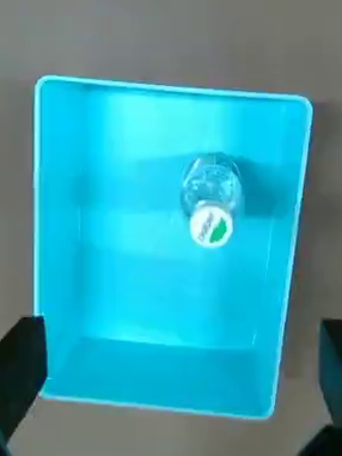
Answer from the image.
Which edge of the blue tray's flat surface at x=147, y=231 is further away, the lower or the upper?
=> the lower edge
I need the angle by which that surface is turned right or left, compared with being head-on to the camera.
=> 10° left
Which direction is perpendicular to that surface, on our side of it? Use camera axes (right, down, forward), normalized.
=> x=-0.12, y=0.31, z=-0.94
